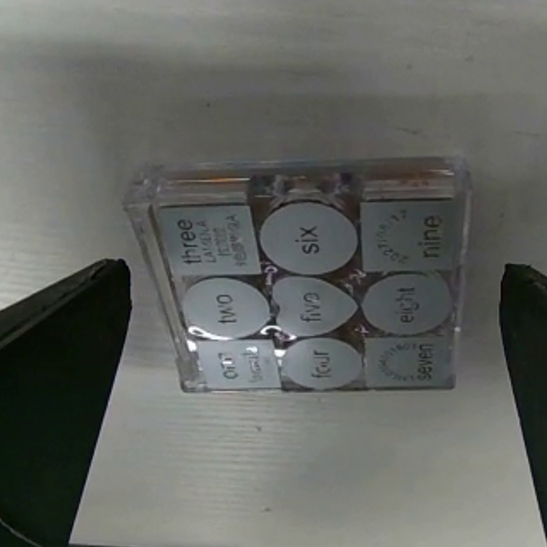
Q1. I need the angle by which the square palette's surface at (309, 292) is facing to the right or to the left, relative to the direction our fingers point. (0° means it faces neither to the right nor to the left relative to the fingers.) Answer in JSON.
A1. {"direction": "none", "degrees": 0}

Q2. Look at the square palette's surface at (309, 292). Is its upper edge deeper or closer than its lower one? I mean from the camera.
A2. Closer

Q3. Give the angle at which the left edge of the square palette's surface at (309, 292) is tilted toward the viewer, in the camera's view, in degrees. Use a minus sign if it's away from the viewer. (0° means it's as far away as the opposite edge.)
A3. -3

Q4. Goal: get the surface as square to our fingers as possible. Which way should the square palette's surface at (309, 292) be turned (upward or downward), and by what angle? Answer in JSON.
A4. {"turn": "down", "degrees": 11}

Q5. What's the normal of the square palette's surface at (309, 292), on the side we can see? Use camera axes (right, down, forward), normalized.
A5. [-0.07, 0.71, -0.70]

